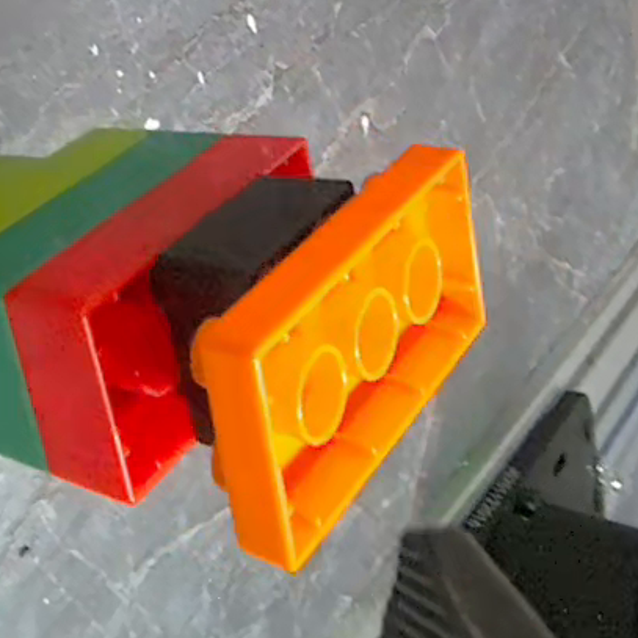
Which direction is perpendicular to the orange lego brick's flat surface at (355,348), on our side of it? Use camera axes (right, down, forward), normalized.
(0.83, 0.17, -0.53)
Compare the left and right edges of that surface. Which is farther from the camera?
The right edge
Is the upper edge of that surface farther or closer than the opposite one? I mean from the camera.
Closer
